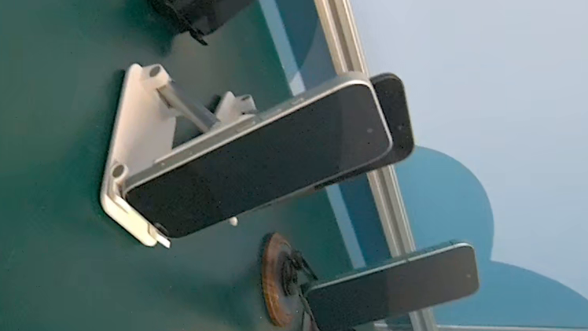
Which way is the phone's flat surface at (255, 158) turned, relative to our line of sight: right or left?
Right.
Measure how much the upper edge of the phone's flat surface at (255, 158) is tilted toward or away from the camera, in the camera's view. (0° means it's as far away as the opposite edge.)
Toward by 49°.
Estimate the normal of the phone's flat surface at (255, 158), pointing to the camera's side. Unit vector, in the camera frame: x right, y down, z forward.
[0.24, 0.75, -0.62]
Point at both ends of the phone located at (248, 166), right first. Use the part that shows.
(382, 109) and (131, 216)
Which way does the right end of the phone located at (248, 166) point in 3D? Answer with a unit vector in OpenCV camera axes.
[0.92, -0.38, -0.10]
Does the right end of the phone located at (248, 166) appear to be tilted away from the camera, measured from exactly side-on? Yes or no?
No.
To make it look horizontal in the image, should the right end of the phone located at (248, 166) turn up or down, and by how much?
Turn it down by 23°.
